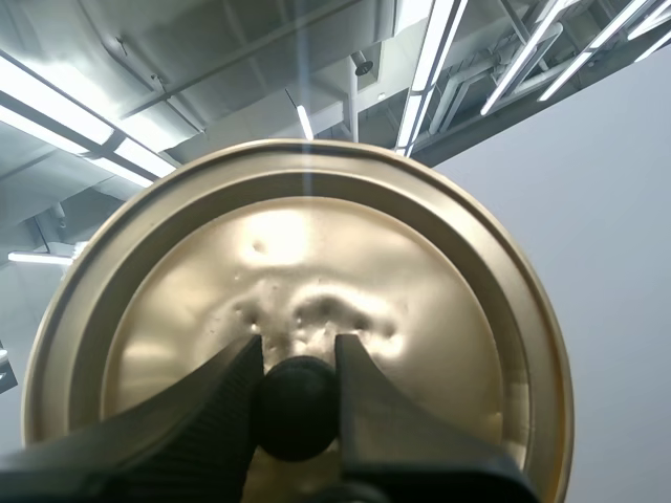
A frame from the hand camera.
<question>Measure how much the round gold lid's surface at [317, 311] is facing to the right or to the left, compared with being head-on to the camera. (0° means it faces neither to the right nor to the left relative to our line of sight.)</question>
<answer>3° left</answer>
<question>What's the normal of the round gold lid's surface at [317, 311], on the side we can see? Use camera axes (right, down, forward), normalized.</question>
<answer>x=-0.01, y=-0.20, z=-0.98</answer>
